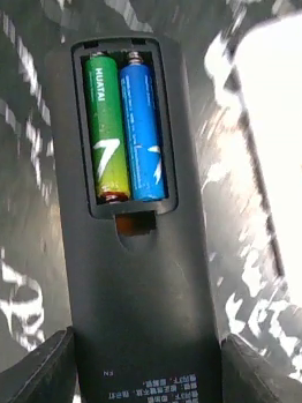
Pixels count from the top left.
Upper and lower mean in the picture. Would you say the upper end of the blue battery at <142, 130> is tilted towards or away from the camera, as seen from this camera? Away.
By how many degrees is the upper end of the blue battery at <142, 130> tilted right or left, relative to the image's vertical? Left by 6°.
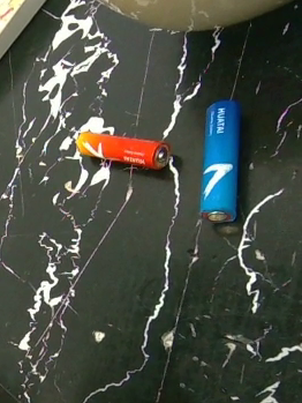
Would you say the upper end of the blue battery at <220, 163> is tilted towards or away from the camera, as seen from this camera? Away.
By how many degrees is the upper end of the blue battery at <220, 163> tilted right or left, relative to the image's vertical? Right by 4°.
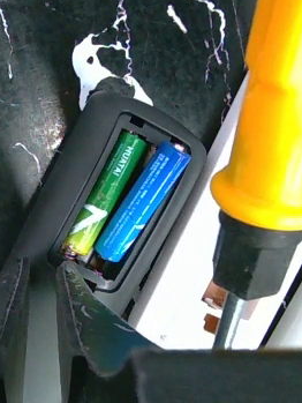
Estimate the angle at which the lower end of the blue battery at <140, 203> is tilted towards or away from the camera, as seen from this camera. Away by 3°.
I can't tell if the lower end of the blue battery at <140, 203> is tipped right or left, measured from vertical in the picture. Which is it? Left.
